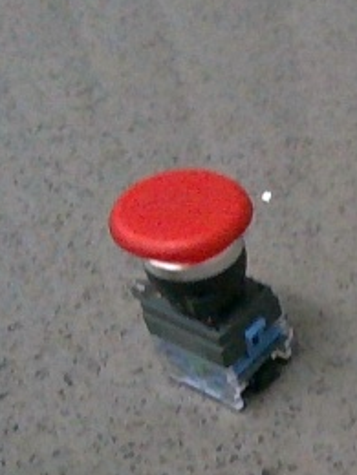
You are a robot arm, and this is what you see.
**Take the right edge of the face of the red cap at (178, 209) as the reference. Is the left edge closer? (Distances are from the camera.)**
no

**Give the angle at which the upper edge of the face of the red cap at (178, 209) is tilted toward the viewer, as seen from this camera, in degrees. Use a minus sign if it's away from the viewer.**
-48

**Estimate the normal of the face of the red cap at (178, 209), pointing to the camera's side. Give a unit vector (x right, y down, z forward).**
(-0.20, -0.71, -0.68)

